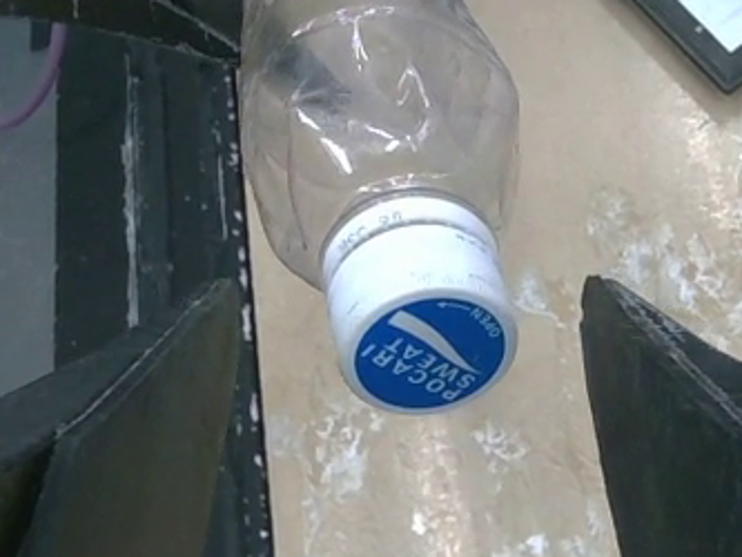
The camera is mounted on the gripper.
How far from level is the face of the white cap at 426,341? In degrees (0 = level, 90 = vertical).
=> 54°
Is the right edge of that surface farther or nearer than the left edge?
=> farther
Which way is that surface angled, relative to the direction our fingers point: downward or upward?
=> up
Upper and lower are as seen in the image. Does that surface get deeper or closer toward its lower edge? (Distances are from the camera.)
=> deeper
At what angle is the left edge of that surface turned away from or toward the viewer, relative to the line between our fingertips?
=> 8° toward
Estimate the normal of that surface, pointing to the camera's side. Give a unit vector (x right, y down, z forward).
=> [0.09, 0.62, -0.78]
